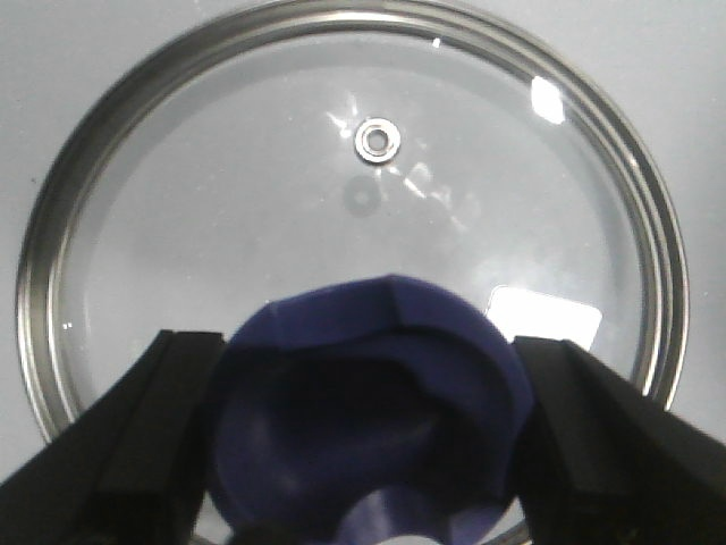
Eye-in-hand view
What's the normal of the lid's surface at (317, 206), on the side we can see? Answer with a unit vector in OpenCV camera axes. [0.04, 0.28, -0.96]
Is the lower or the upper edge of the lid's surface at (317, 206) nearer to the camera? the upper edge
